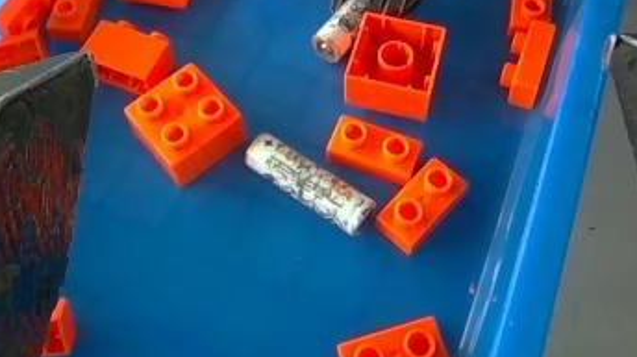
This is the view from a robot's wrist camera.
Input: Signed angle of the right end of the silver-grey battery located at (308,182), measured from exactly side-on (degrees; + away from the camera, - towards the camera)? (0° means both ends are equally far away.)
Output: -20
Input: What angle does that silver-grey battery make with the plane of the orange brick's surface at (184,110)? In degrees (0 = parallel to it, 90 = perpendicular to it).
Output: 3°
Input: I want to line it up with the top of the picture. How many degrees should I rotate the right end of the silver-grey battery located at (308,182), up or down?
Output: turn it up by 33°
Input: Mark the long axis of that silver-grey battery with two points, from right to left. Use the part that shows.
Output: (367,220) and (250,144)
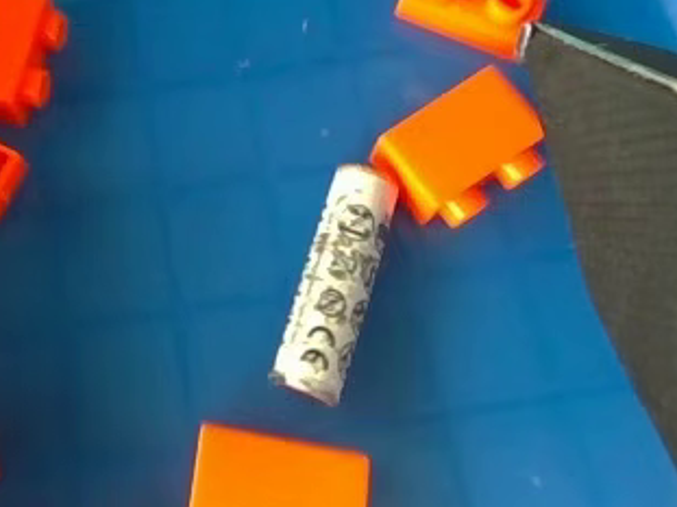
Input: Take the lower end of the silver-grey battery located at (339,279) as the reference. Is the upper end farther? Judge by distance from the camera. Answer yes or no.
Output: yes
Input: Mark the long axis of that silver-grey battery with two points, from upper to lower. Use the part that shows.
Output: (371,167) and (305,396)
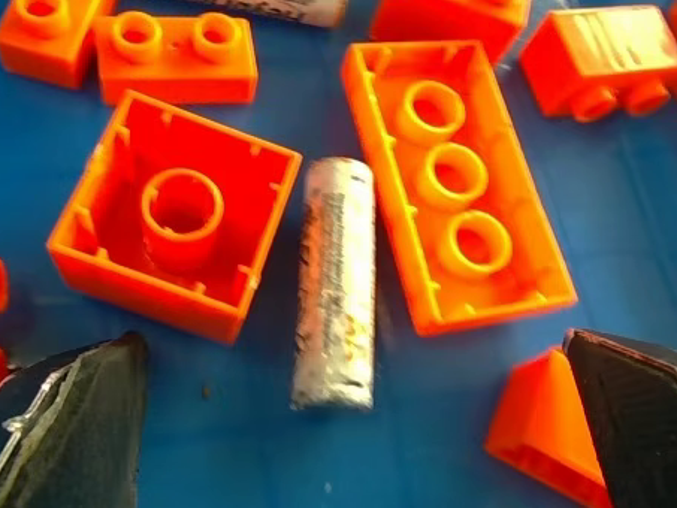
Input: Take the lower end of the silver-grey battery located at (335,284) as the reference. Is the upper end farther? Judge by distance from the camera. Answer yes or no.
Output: yes
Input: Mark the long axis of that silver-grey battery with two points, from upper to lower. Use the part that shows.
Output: (341,157) and (329,410)
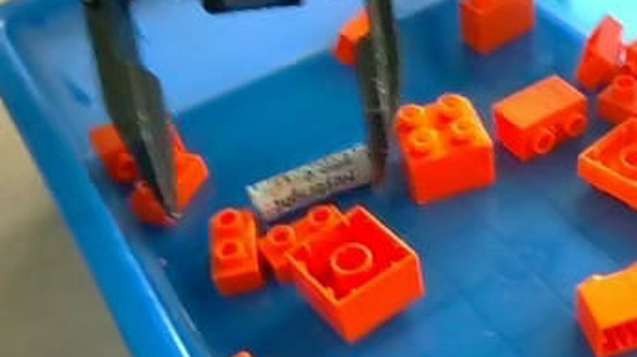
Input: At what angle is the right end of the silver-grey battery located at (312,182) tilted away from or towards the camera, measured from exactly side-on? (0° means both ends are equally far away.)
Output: away from the camera by 6°
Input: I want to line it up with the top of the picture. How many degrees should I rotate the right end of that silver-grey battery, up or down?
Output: turn it down by 20°
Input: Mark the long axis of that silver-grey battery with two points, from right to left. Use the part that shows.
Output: (372,160) and (252,205)
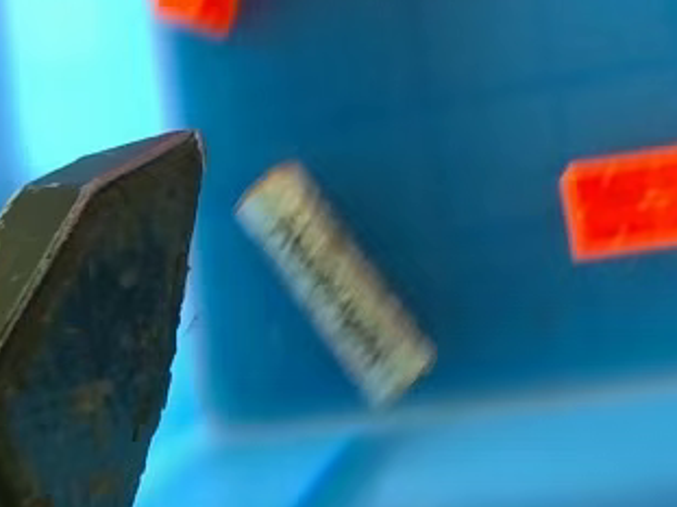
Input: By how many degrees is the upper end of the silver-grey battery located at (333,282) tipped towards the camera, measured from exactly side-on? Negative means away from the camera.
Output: -4
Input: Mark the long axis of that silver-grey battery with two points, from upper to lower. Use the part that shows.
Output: (257,180) and (411,386)
